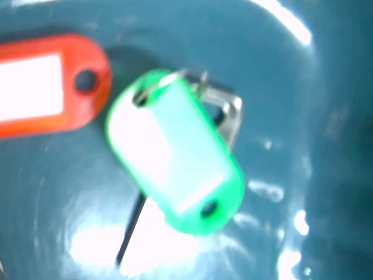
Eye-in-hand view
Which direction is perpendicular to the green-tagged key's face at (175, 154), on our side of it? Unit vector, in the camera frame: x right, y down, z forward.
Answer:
[0.46, 0.34, -0.82]
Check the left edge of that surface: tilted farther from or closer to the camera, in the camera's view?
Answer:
closer
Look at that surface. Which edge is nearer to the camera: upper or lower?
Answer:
upper
